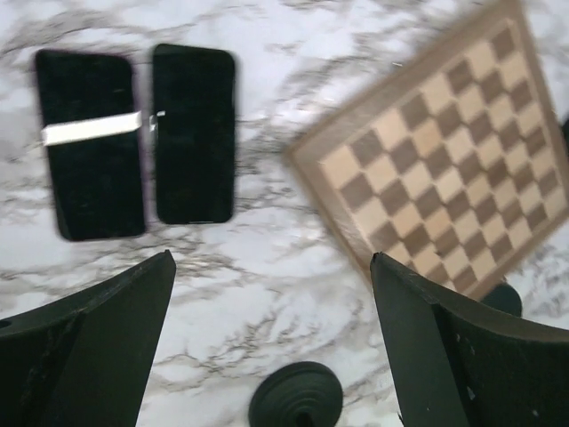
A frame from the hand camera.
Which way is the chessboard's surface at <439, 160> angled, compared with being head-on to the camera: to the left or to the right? Right
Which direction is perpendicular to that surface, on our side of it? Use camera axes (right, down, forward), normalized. (0.31, 0.21, -0.93)
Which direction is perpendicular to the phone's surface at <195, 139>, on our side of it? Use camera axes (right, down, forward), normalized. (0.31, 0.23, -0.92)
